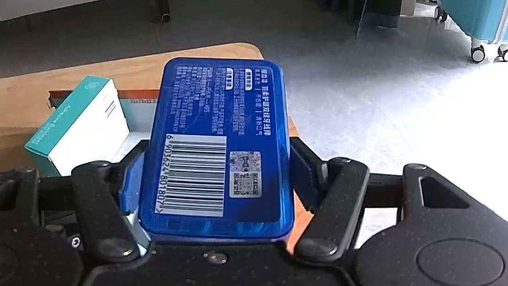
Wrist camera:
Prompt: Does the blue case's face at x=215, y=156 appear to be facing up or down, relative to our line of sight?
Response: Up

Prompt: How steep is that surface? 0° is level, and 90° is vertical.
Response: 11 degrees

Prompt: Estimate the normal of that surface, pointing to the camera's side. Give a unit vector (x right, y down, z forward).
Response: [0.06, -0.51, -0.86]

